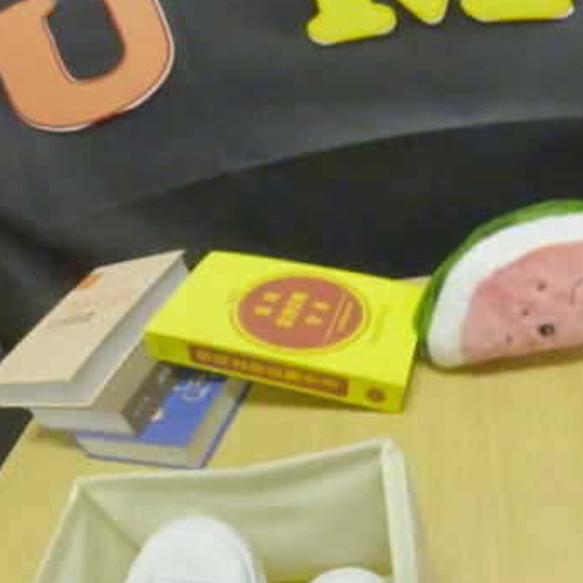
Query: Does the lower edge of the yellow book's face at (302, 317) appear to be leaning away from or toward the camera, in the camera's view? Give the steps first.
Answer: Normal (right, down, forward): x=0.00, y=-0.79, z=-0.61
Result: Toward
